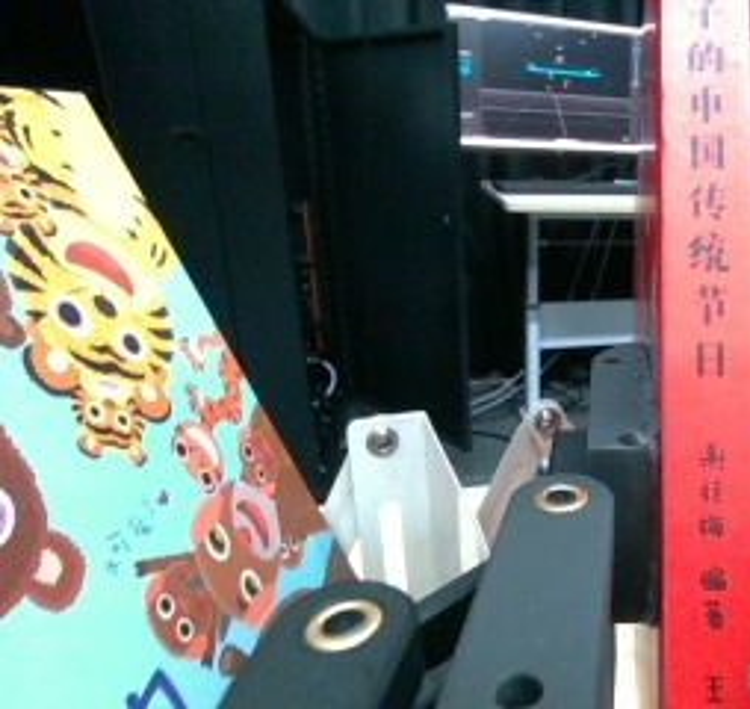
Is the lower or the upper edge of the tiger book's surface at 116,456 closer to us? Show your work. Normal (right, down, forward): x=0.90, y=-0.33, z=-0.29
Result: The lower edge.
